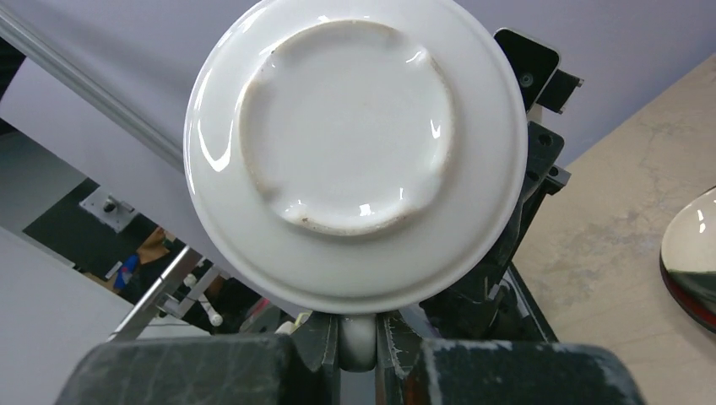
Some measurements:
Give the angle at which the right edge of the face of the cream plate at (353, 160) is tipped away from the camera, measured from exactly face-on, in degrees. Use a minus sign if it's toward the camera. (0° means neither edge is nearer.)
-3
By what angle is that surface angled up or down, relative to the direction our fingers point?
up by 35°
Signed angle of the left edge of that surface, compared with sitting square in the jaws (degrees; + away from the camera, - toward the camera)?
2
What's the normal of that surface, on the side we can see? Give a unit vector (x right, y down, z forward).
x=-0.04, y=0.11, z=-0.99
